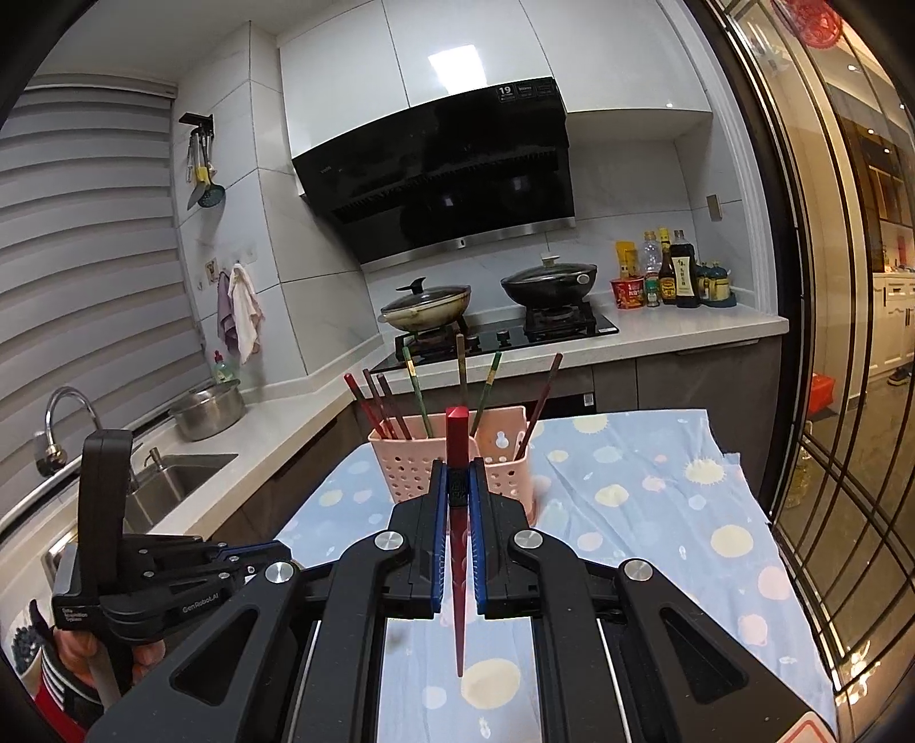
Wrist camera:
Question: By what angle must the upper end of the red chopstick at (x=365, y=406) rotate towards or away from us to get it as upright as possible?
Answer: Turn it away from us by 18°

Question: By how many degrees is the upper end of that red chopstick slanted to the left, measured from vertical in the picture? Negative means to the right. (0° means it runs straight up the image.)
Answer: 30

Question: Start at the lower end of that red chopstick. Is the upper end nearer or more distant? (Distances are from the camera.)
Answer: Nearer

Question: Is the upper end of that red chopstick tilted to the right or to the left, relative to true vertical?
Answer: To the left

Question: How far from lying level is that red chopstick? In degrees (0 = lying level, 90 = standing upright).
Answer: 70°

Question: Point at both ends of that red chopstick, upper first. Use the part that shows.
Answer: (x=346, y=373) and (x=385, y=439)

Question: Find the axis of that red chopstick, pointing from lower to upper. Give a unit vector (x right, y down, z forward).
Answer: (-0.26, -0.76, -0.60)

